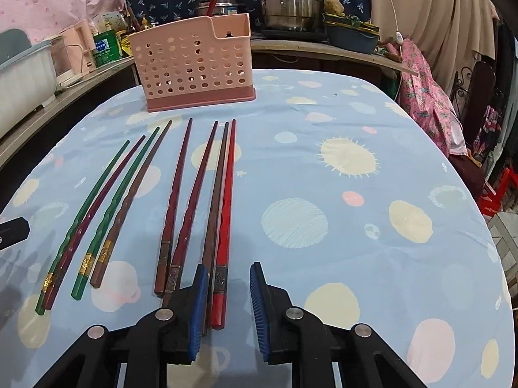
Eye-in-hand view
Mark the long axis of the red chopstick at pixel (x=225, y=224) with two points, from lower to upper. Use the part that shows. (x=217, y=329) and (x=234, y=119)
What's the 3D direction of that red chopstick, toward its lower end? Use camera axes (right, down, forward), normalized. (0.04, 0.70, -0.71)
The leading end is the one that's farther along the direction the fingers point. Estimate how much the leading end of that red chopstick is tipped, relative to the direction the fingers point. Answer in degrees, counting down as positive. -35
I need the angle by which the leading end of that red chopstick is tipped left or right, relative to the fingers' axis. right by 4°
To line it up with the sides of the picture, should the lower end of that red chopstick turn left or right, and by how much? turn it right by 5°
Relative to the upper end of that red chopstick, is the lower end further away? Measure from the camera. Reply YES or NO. NO
